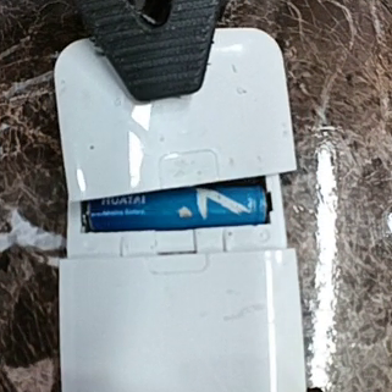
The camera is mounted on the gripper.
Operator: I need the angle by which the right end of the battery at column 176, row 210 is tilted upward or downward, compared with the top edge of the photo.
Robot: Up by 3 degrees.
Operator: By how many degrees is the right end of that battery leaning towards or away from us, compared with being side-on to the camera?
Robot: Towards by 3 degrees.
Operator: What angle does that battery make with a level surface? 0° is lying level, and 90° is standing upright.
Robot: 2 degrees.
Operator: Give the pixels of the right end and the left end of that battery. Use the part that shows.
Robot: column 267, row 204 and column 86, row 215
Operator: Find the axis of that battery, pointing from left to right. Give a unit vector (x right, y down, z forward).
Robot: [1.00, -0.06, 0.00]
